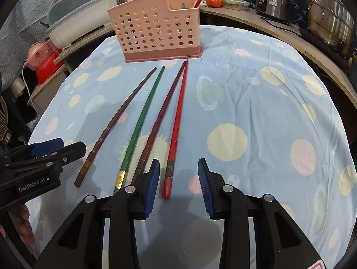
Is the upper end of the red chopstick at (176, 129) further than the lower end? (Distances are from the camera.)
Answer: yes
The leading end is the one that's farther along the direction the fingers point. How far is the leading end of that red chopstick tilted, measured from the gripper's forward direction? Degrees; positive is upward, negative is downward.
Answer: 43
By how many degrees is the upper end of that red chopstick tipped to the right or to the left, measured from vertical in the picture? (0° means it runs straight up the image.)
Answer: 9 degrees right
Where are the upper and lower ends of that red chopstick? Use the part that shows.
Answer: (187, 59) and (165, 198)
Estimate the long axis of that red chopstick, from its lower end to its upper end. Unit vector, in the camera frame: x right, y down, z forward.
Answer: x=0.12, y=-0.86, z=0.50
